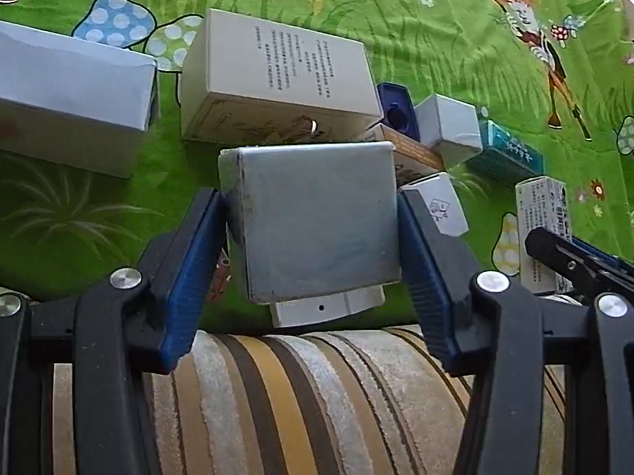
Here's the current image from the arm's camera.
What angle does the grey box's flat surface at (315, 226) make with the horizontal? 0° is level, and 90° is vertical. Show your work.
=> Normal (right, down, forward): [0.38, 0.05, -0.92]
Up: [0.47, -0.20, -0.86]
Result: 16 degrees
